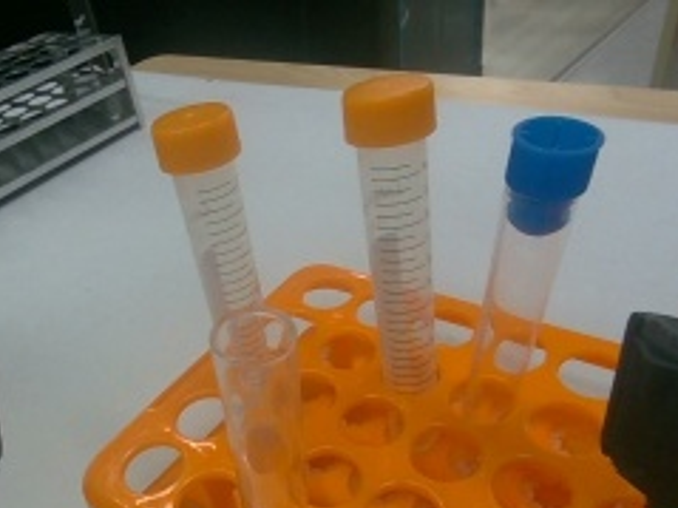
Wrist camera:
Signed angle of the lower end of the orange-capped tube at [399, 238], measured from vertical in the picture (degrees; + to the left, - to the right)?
-4
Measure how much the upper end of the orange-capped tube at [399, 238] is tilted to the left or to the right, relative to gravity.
2 degrees left
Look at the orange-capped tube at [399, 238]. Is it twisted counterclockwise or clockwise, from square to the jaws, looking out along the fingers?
CCW
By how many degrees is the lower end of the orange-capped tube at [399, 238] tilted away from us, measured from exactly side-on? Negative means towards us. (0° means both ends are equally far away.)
30
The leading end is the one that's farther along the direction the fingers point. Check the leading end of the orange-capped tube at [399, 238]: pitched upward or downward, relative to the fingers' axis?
down
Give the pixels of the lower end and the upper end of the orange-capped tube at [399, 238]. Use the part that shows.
[410, 391] and [386, 76]
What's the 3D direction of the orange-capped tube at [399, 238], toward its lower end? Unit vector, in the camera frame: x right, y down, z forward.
(0.13, 0.87, 0.48)
